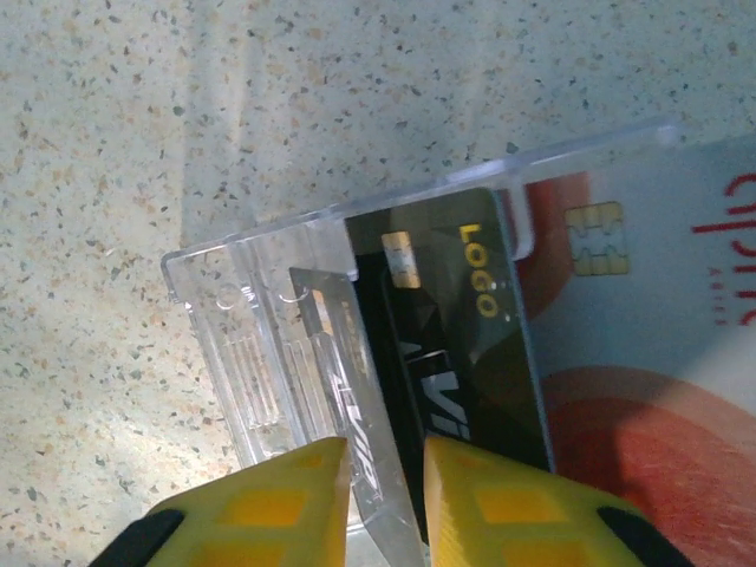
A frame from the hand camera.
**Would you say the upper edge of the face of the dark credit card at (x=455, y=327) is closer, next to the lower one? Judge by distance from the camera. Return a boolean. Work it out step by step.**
Normal (right, down, forward): (-0.78, 0.30, -0.55)
Result: true

